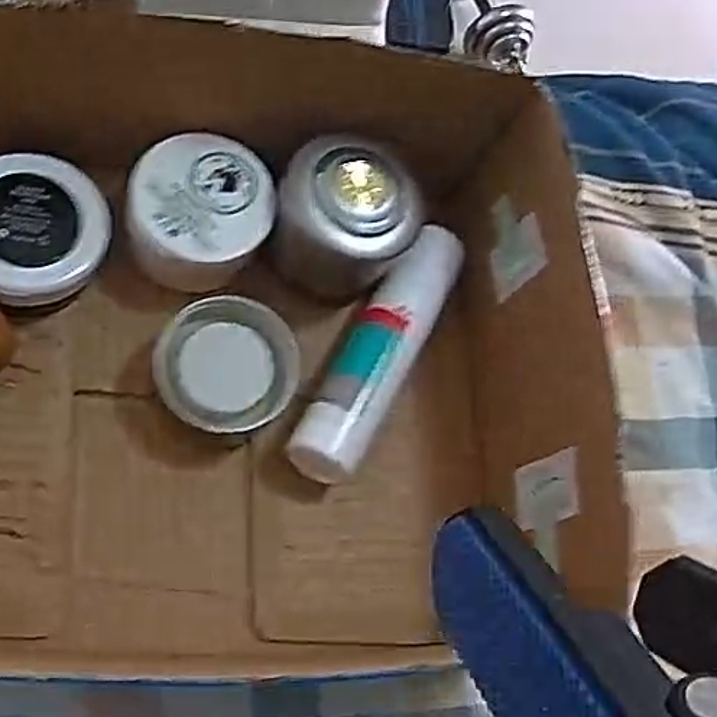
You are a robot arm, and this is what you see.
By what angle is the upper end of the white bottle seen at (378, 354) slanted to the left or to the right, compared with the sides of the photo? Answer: 28 deg right
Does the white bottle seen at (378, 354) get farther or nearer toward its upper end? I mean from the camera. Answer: farther
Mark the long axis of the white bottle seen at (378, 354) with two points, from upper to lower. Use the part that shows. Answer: (443, 227) and (309, 478)
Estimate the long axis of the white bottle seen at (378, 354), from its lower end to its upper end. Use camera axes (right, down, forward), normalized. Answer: [0.44, -0.79, 0.43]
